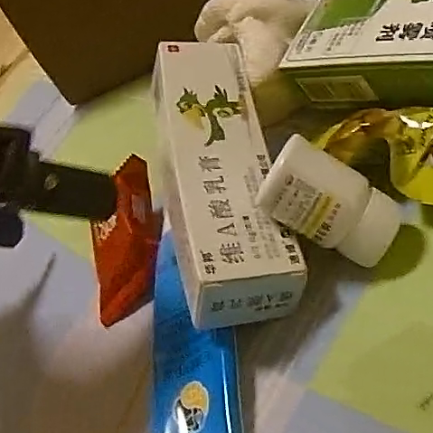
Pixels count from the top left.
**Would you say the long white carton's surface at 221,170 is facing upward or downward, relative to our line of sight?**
Upward.

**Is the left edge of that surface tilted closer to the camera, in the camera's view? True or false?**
True.

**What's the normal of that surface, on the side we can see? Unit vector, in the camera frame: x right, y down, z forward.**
x=0.14, y=-0.67, z=-0.73

